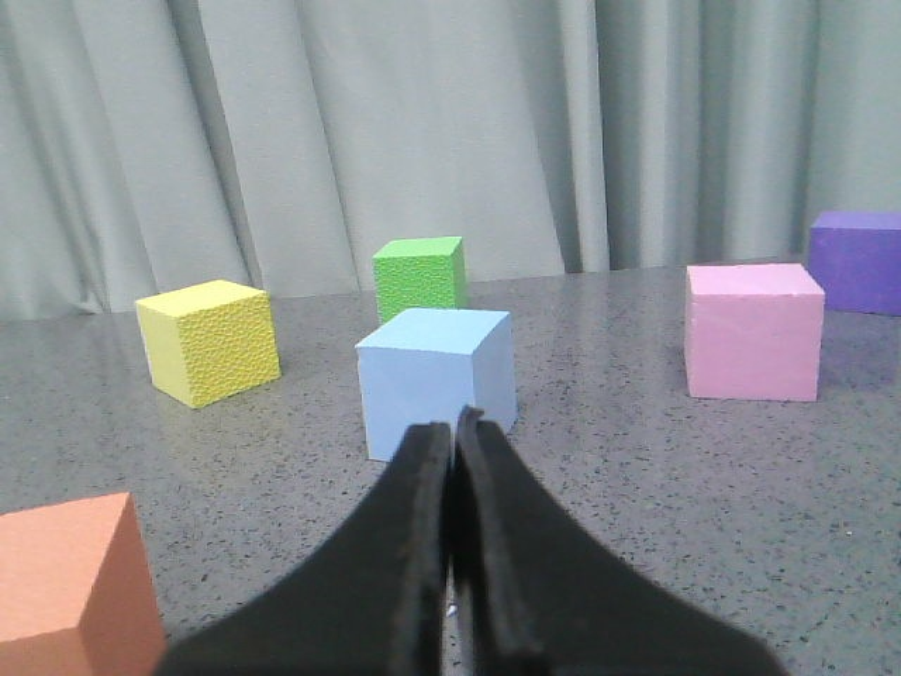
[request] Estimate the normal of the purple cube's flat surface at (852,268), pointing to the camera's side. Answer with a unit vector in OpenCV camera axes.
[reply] [-0.56, 0.32, -0.76]
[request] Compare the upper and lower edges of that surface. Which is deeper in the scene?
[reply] The lower edge
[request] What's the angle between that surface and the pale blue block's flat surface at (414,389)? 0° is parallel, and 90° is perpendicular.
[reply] 13 degrees
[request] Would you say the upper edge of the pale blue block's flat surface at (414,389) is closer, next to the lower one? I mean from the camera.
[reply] Yes
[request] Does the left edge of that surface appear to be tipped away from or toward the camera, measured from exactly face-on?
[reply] Away from the camera
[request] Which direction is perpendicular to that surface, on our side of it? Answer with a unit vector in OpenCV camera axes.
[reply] [-0.37, 0.32, -0.87]
